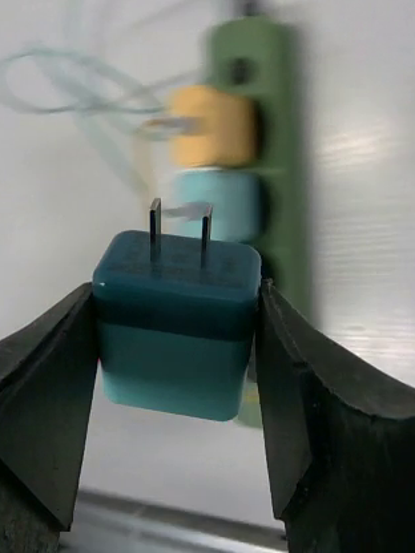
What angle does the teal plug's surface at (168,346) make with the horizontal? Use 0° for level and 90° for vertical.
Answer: 33°
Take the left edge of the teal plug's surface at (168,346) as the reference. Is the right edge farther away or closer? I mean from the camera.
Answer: closer
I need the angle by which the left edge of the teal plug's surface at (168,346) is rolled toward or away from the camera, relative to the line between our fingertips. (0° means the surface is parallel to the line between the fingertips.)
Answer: away from the camera by 8°
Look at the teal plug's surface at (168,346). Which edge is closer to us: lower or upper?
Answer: the upper edge
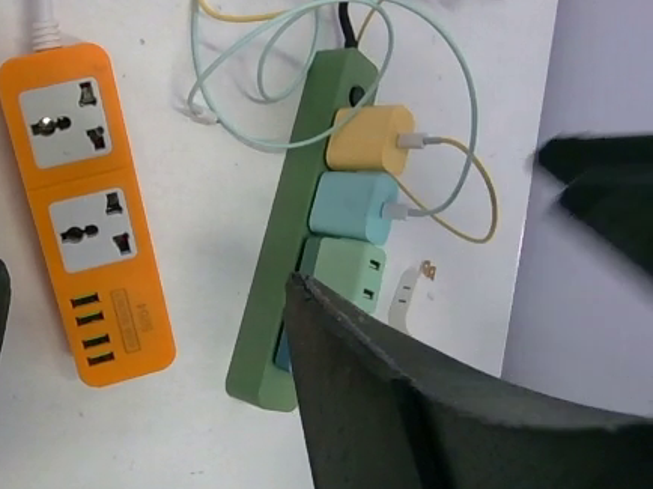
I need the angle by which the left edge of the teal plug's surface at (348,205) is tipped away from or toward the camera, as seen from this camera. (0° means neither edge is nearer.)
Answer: away from the camera by 30°
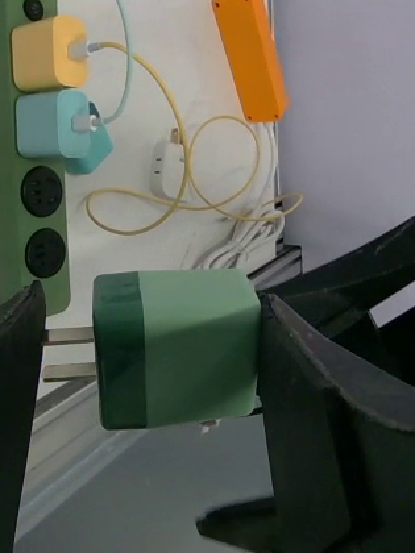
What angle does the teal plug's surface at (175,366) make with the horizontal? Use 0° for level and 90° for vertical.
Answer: 46°
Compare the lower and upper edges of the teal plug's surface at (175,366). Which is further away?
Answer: the lower edge
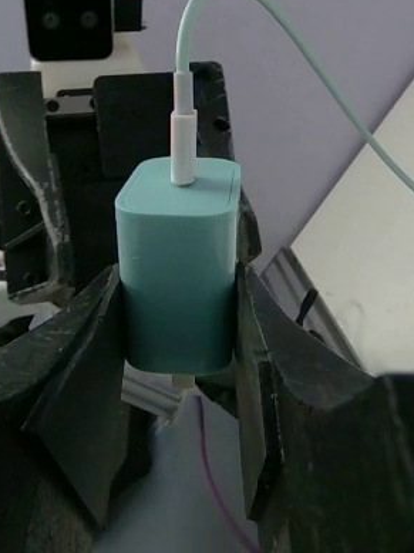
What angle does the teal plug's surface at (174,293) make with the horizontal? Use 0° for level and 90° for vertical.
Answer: 82°
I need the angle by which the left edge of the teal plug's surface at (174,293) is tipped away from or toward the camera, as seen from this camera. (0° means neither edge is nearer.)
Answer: away from the camera by 6°
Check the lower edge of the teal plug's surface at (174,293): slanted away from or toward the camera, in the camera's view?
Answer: away from the camera
